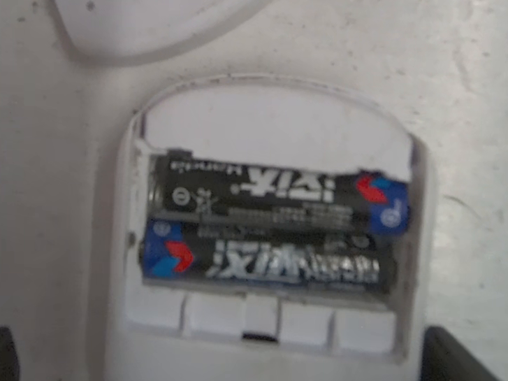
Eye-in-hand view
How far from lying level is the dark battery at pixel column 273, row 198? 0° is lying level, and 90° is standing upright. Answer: 1°.
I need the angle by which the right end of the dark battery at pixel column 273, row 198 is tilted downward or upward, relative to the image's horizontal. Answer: Down by 4°.
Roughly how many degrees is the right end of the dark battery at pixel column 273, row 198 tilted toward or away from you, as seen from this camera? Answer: Away by 6°.
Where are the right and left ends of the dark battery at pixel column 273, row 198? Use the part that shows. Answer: column 409, row 208 and column 149, row 188
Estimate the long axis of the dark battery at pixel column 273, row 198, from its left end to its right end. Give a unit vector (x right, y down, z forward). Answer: [1.00, 0.05, 0.05]
